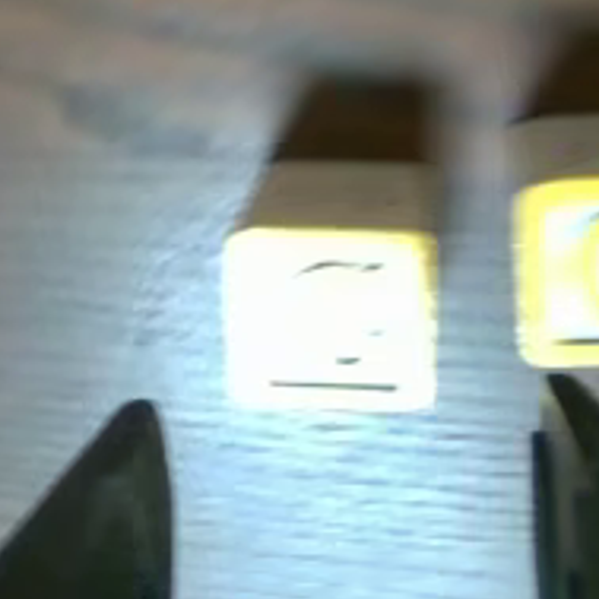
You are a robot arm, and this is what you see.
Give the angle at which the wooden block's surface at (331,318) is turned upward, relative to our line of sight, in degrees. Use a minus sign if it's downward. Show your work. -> Normal (right, down, forward): [-0.13, 0.39, -0.91]
Result: -24
